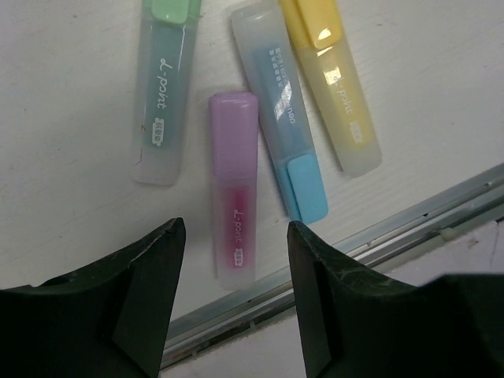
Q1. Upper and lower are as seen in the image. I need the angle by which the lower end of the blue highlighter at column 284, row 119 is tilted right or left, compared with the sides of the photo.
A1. right by 15 degrees

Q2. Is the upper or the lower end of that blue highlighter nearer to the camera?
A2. the upper end

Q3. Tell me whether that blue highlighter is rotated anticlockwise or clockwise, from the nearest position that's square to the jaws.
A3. anticlockwise

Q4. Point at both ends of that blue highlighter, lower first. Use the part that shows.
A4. column 311, row 223 and column 254, row 3

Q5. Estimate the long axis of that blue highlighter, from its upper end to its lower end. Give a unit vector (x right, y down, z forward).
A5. (0.29, 0.88, 0.37)

